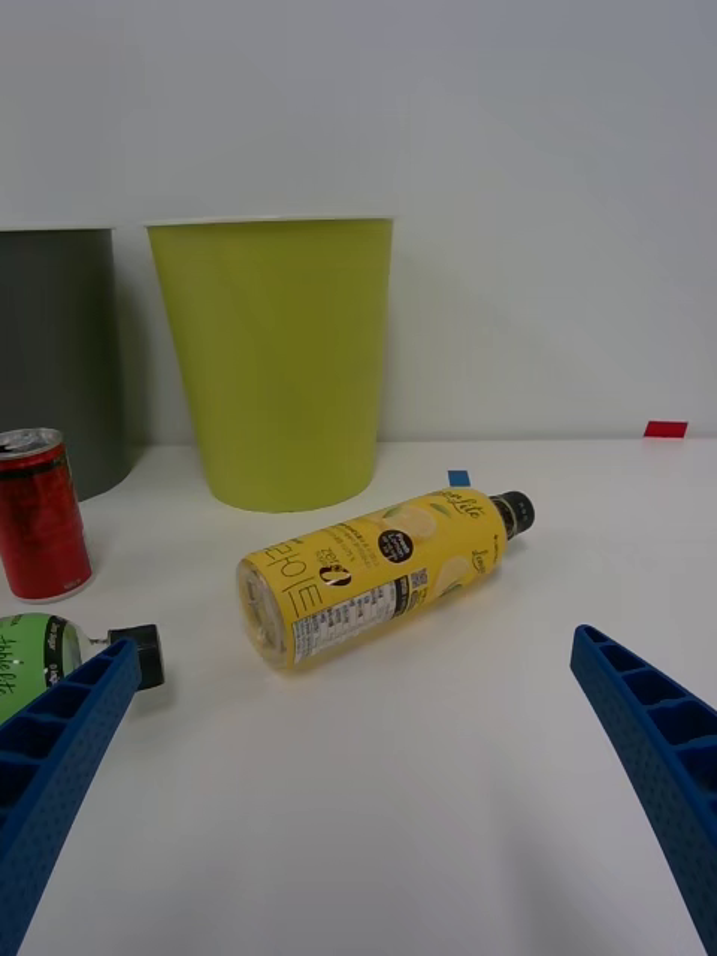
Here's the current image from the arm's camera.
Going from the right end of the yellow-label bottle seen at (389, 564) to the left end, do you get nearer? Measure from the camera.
Yes

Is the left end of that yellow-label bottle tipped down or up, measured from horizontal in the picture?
Down

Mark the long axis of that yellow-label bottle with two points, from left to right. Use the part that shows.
(247, 628) and (529, 500)

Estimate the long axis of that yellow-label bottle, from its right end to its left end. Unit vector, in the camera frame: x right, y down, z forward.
x=-0.80, y=0.27, z=-0.53

